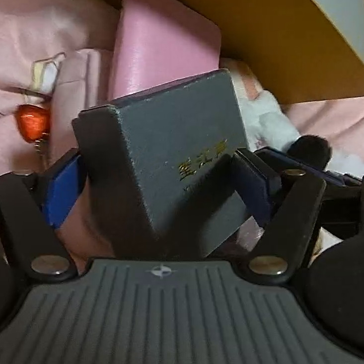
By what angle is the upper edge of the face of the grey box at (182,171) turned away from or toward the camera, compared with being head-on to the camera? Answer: 1° toward
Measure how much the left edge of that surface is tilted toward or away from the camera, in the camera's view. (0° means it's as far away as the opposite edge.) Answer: 44° toward
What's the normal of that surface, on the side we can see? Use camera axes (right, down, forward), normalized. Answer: (0.69, 0.04, -0.72)
